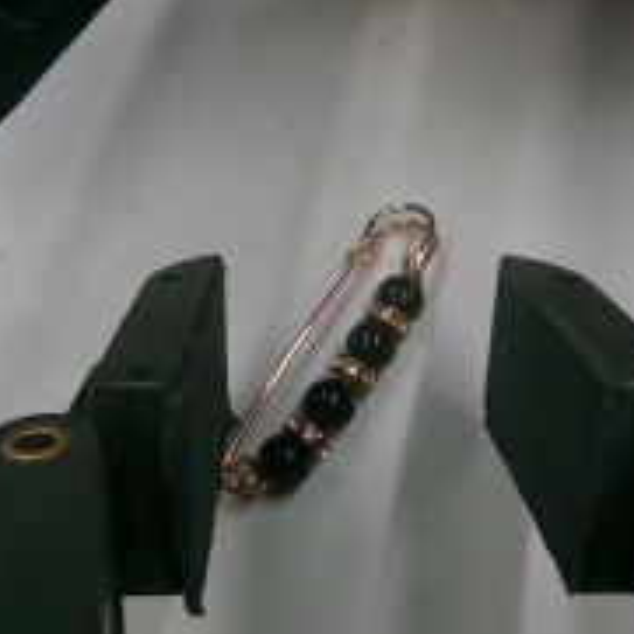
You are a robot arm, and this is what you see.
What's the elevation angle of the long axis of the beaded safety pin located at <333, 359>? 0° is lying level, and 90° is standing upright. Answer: 1 deg
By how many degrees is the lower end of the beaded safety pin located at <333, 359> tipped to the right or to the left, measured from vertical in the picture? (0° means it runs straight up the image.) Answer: 33 deg to the left
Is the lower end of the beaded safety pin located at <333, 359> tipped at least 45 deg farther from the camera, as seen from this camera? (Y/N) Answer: N
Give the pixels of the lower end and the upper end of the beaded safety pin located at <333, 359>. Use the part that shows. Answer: <237, 506> and <430, 211>
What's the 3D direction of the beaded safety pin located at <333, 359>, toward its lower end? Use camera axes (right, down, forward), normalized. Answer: (-0.51, 0.75, -0.41)
